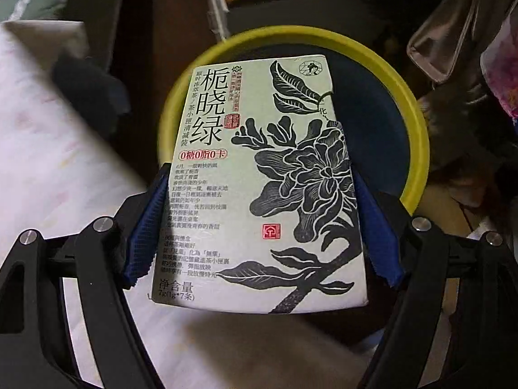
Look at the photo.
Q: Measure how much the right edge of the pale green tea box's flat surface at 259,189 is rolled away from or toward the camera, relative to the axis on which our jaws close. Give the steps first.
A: Normal (right, down, forward): x=-0.10, y=-0.30, z=-0.95
Line between the fingertips: x=1.00, y=0.00, z=0.02
Result: Toward by 7°.
